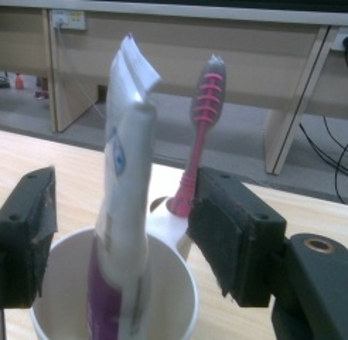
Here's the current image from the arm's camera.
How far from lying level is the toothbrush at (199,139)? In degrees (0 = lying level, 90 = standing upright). 83°
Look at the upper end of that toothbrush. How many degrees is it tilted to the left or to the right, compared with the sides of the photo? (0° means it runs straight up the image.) 14° to the right
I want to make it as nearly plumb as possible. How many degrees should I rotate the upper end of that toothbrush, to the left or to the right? turn it 2° to the left
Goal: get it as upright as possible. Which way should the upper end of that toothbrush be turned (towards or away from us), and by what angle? turn it 6° away from us
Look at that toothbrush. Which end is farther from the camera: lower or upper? the lower end
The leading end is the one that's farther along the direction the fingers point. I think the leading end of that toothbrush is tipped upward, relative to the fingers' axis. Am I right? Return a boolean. false
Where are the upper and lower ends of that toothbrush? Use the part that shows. (219,56) and (179,216)
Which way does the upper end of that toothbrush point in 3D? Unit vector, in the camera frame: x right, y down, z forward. [0.15, -0.76, -0.63]
